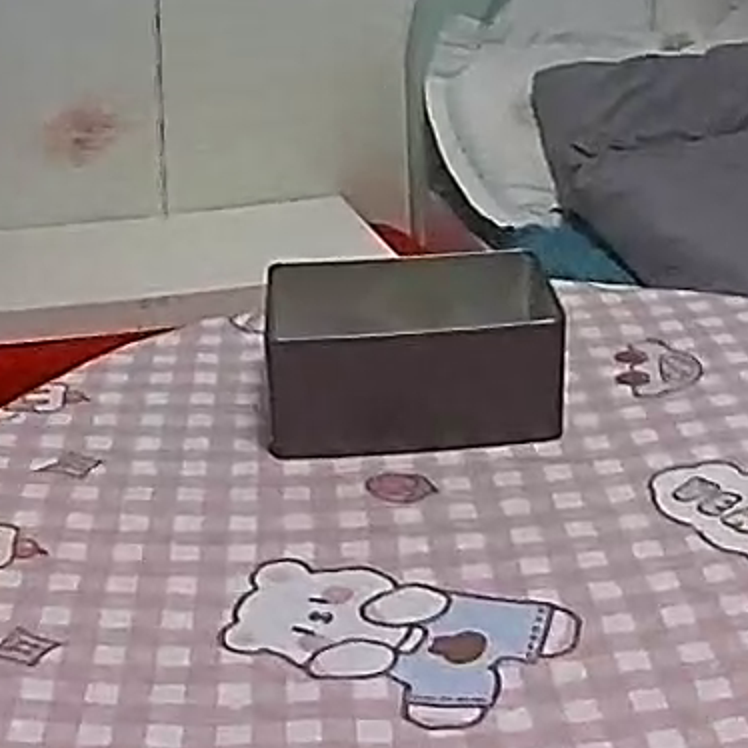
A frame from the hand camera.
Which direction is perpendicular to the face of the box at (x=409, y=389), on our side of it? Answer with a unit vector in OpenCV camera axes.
(0.07, 0.46, -0.89)
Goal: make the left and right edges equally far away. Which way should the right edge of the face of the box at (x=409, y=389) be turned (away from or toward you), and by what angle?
turn it 6 degrees toward me
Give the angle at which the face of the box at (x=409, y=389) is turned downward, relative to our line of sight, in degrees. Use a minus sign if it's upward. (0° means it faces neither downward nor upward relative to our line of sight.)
28
